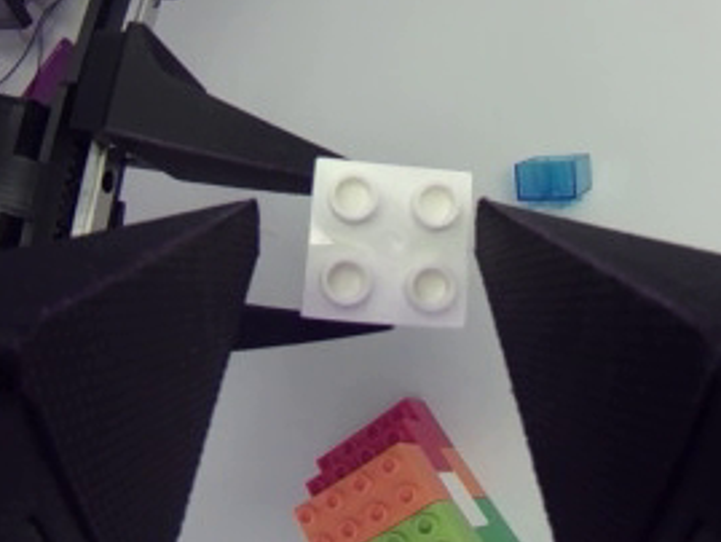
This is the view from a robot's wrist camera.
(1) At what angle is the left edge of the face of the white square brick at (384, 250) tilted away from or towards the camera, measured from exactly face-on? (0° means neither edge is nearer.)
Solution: Away from the camera by 1 degree
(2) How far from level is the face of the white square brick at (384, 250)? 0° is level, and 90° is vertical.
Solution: 39 degrees
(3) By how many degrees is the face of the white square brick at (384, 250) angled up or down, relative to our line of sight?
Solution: Down by 5 degrees
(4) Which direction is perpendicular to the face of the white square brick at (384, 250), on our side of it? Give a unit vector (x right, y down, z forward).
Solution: [-0.06, 0.12, -0.99]
